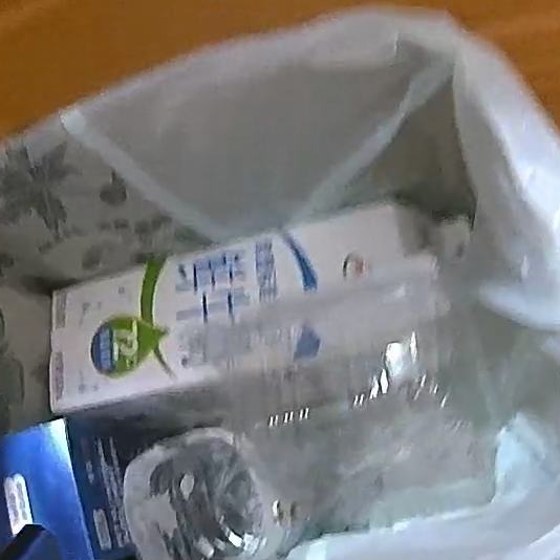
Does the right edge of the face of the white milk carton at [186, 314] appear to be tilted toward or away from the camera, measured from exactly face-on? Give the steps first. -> Normal (right, down, forward): x=-0.26, y=-0.36, z=-0.90
Result: toward
